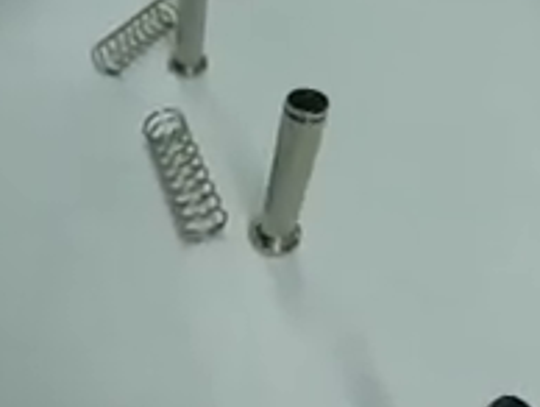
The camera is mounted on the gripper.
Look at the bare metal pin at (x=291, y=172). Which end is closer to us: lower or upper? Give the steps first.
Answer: Ends: upper (x=310, y=89); lower (x=271, y=255)
Axis, lower to upper (right, down, forward): (0.14, -0.65, -0.75)
Result: The upper end
